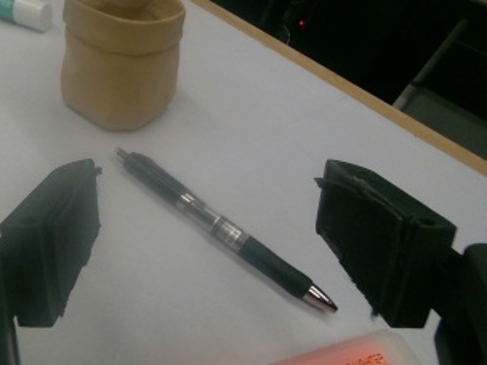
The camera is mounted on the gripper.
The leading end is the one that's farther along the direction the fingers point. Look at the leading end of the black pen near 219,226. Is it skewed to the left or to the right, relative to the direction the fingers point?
left
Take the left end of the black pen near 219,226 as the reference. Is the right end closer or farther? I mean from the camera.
closer
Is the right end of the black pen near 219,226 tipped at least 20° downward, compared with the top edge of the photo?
yes
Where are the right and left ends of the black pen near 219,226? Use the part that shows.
335,312 and 117,150
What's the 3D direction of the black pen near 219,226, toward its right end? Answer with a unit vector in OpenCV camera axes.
x=0.81, y=0.55, z=-0.20
